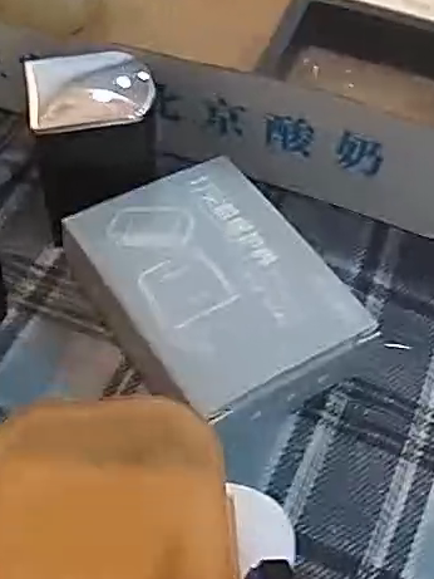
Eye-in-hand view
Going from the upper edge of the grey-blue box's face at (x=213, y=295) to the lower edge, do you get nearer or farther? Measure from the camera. Nearer
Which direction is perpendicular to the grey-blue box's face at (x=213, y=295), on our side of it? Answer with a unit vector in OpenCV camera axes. [0.04, -0.62, -0.78]
